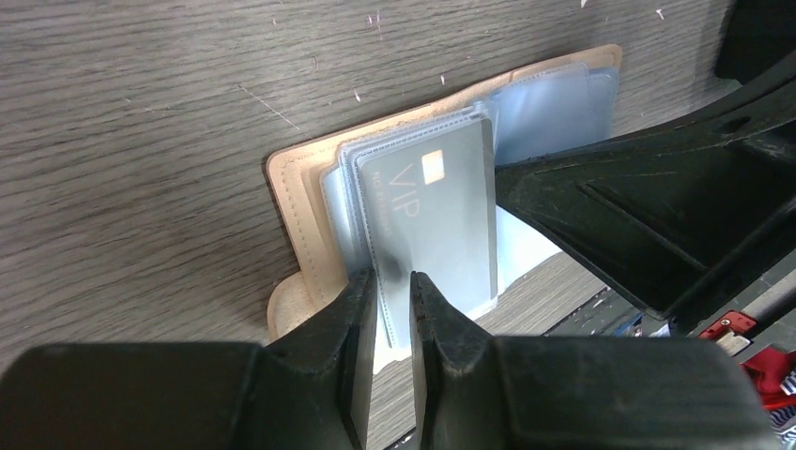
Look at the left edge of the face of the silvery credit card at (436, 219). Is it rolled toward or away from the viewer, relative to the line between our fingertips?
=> toward
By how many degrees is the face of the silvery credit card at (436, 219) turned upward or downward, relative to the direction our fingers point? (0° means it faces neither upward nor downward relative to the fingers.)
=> 23° up
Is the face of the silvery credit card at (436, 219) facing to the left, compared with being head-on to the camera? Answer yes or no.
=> no
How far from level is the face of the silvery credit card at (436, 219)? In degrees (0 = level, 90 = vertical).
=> 4°
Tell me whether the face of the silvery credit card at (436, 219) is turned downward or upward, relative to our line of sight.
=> down
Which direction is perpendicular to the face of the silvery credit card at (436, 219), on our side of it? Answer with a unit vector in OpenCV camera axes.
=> x=0.51, y=0.38, z=-0.77
